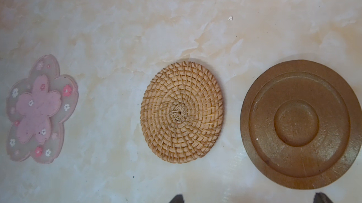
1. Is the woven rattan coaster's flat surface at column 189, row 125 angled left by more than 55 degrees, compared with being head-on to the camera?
no
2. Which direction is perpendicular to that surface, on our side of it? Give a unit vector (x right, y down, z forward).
x=-0.56, y=-0.13, z=-0.82
